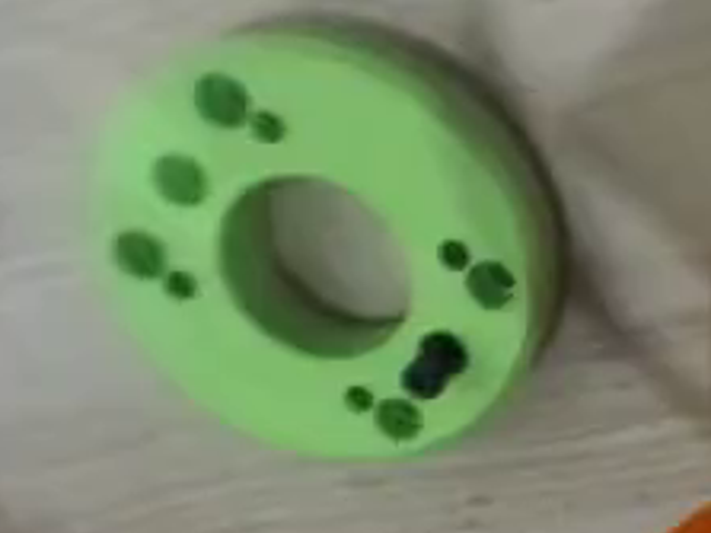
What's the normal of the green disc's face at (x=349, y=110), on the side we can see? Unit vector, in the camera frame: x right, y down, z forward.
x=-0.36, y=0.32, z=-0.87
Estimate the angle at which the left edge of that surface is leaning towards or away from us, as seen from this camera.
away by 22°
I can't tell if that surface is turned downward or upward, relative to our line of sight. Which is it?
down
